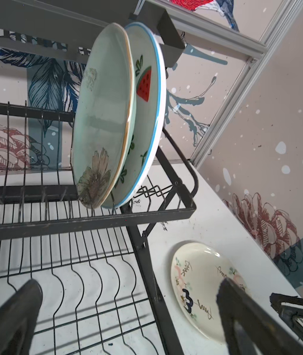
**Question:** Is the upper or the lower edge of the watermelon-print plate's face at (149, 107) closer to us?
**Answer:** lower

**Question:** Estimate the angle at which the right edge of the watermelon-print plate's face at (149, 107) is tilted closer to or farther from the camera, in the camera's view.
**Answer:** 54 degrees closer

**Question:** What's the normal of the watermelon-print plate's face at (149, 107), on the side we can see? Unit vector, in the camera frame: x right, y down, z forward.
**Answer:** x=-0.77, y=-0.08, z=-0.63

